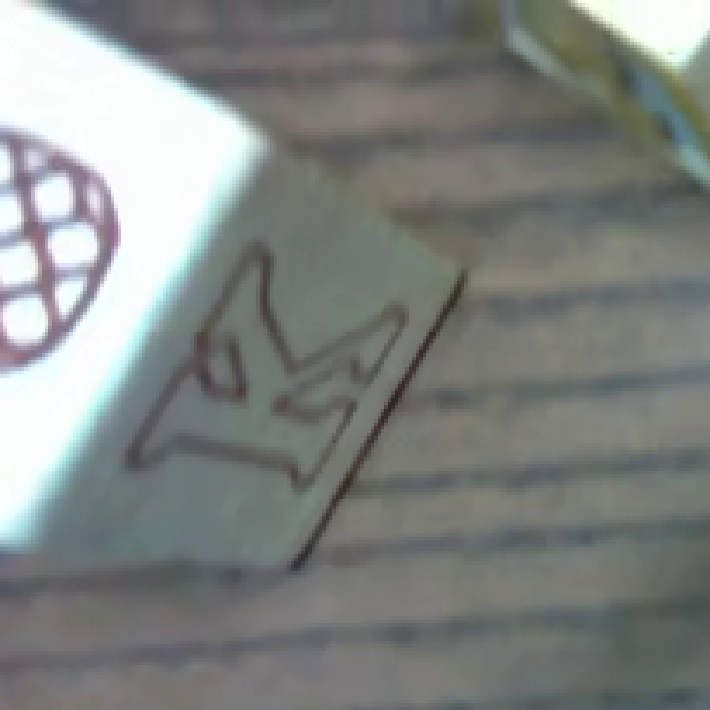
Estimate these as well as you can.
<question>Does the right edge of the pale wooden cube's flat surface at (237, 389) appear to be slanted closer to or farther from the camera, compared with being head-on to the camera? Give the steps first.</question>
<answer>Normal (right, down, forward): [0.75, 0.44, -0.49]
Result: farther from the camera</answer>
